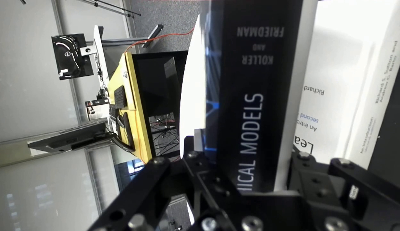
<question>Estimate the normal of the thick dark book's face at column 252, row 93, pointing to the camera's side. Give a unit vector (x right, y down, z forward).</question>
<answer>[0.01, 0.38, -0.93]</answer>
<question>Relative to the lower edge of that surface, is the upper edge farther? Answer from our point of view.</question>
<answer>no</answer>
